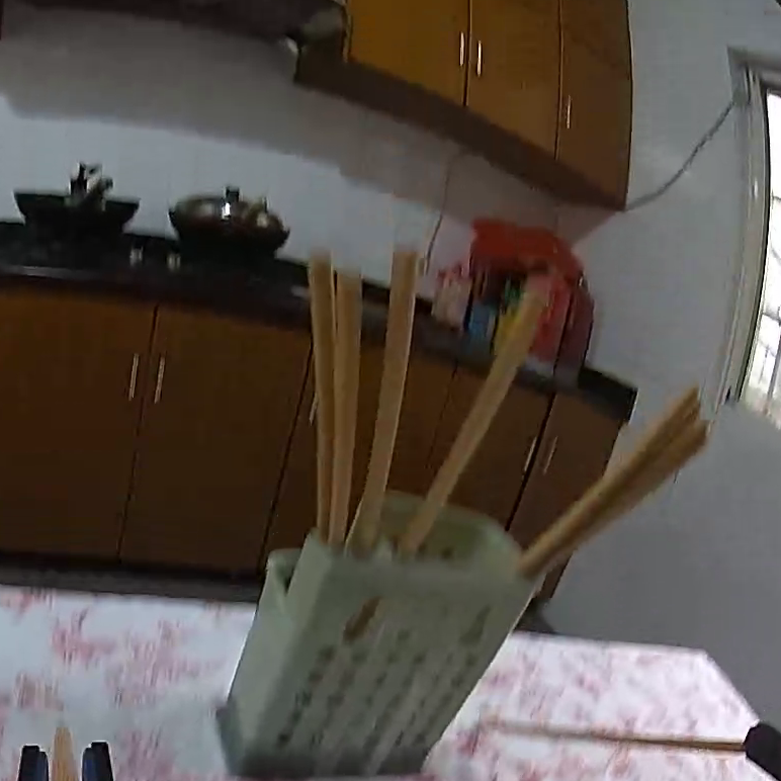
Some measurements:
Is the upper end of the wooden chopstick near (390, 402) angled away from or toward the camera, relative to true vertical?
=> toward the camera
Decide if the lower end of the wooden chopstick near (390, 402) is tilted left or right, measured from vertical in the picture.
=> left
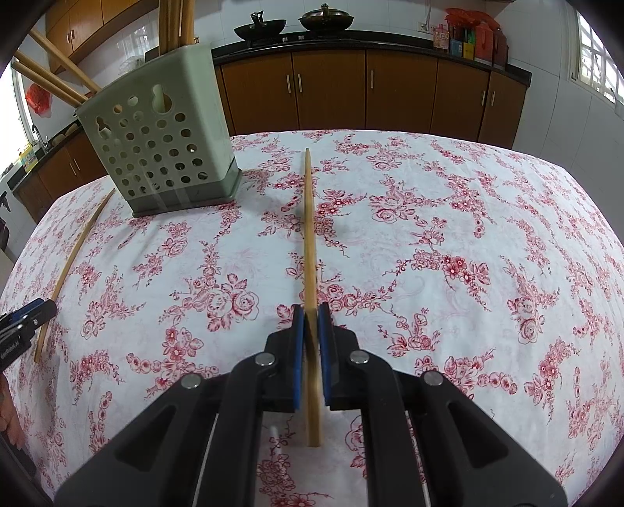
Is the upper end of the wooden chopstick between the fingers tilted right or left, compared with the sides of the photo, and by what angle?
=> 1 deg left
